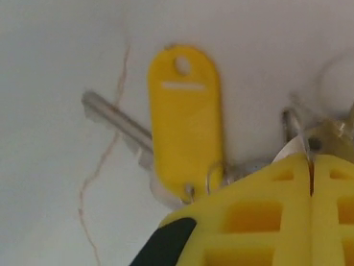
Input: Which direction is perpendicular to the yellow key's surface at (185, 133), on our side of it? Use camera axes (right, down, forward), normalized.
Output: [-0.53, 0.40, -0.75]
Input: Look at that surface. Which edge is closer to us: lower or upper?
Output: upper
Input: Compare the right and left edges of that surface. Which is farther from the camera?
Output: left
